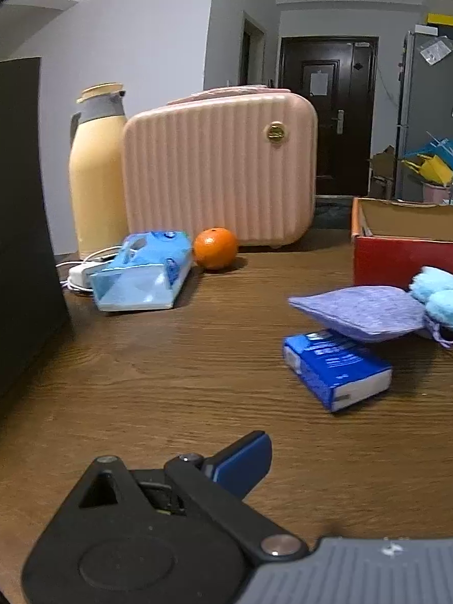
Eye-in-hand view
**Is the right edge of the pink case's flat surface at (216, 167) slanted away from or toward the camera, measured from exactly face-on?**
Toward.

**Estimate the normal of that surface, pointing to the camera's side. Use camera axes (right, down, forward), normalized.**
x=-0.26, y=0.44, z=-0.86

